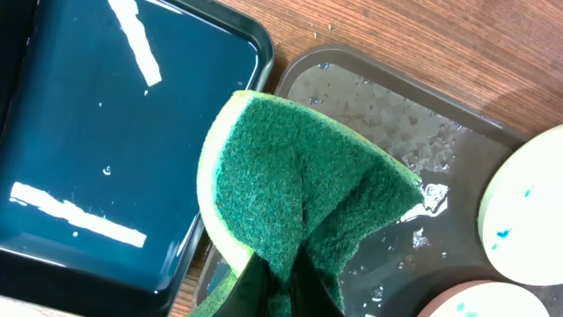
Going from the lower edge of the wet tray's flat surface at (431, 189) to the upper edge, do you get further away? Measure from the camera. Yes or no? no
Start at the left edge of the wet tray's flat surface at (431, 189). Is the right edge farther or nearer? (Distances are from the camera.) farther
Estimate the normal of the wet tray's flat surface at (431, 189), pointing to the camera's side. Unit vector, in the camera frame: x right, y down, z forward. x=0.11, y=0.22, z=-0.97
